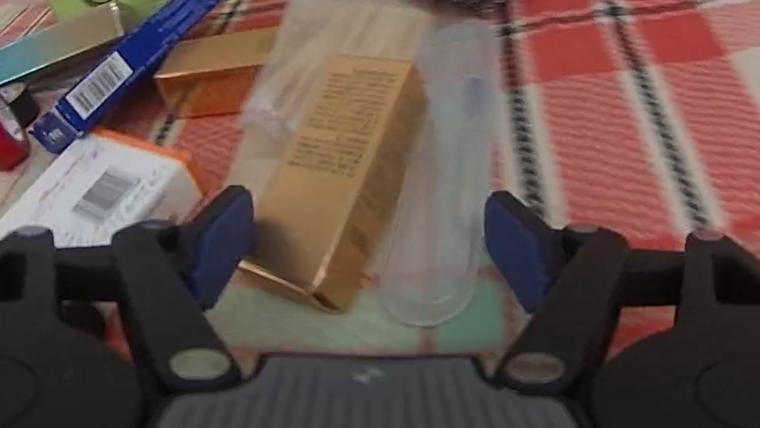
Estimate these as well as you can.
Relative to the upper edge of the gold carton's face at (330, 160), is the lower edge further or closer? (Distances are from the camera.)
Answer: Closer
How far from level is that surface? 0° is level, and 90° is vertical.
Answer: 13 degrees
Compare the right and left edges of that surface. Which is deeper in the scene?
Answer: Left
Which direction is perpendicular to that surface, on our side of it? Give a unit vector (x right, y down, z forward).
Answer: (-0.21, -0.41, -0.89)
